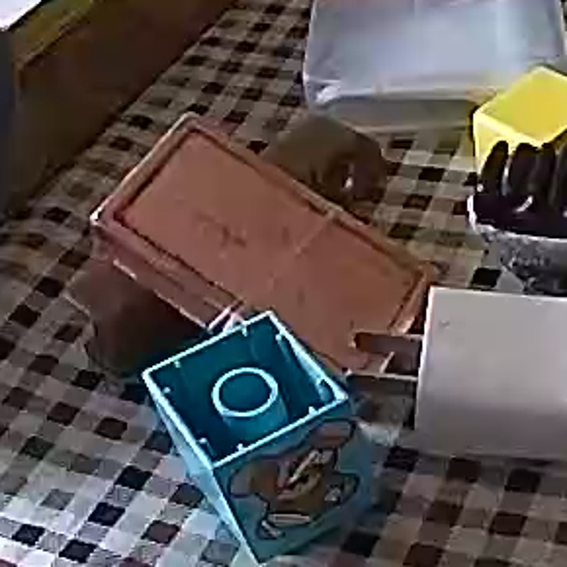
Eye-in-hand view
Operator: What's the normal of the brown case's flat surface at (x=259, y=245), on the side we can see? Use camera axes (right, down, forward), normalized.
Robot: [0.22, -0.43, -0.87]
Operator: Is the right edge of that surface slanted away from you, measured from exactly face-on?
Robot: yes
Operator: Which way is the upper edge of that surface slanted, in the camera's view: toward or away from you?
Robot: away
